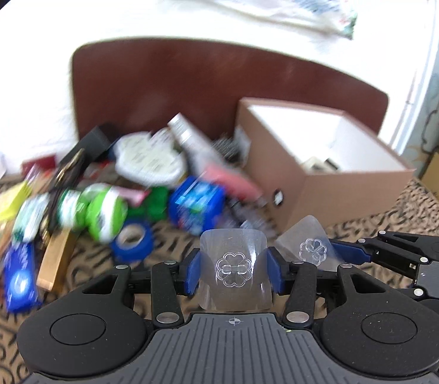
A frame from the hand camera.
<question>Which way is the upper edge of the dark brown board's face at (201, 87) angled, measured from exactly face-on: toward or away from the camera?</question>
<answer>Toward the camera</answer>
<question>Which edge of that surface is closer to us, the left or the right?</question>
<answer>The left edge</answer>
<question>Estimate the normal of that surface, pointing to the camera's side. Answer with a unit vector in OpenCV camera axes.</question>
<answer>x=0.25, y=0.59, z=-0.77</answer>
